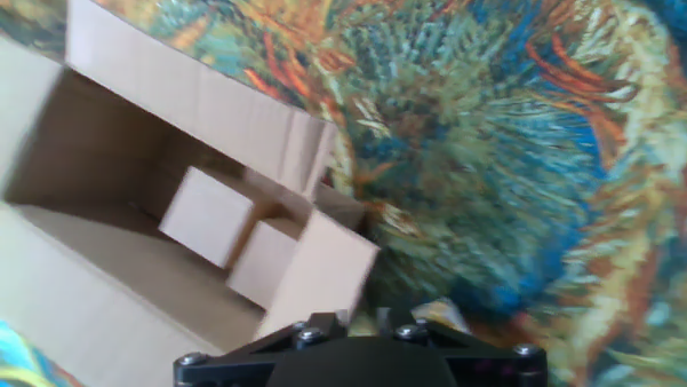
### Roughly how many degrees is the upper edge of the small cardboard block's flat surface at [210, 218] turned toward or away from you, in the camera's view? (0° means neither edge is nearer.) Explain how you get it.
Normal (right, down, forward): x=-0.23, y=-0.05, z=-0.97
Result: 0 degrees

